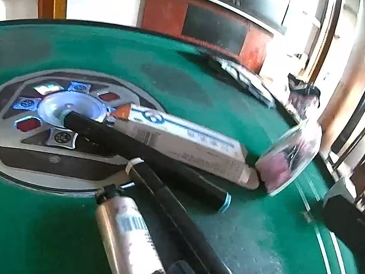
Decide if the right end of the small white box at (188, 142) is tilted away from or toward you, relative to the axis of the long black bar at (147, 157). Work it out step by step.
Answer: Ends: right (261, 178); left (111, 112)
Axis, left to right (right, down, forward): x=0.90, y=0.36, z=0.23
Other ends: right (228, 205); left (61, 115)
Other axis, left to right: x=0.89, y=0.45, z=-0.03
Result: away from me
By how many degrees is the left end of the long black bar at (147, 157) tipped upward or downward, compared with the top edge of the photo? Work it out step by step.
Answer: Ends: left (61, 115); right (228, 205)
Result: upward by 28°
